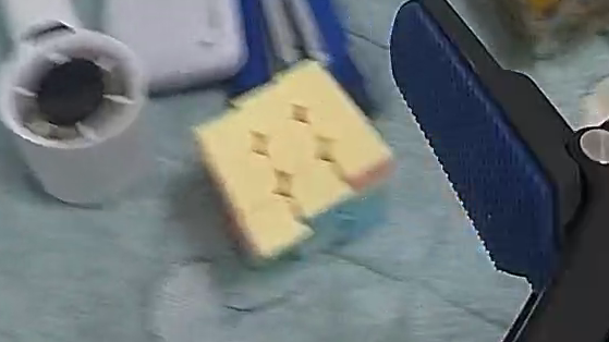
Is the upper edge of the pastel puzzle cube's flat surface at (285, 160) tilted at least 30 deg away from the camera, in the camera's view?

No.

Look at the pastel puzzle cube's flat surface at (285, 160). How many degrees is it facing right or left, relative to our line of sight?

Left by 2 deg.

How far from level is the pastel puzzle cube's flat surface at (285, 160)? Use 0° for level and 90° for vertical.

11 deg.

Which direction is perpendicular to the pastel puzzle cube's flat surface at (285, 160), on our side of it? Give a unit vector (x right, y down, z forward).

(-0.01, -0.24, -0.97)

